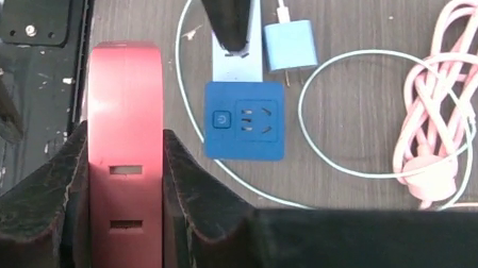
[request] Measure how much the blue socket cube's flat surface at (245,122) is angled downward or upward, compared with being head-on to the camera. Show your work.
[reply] Normal (right, down, forward): x=0.08, y=-0.05, z=-1.00
Result: Up by 4 deg
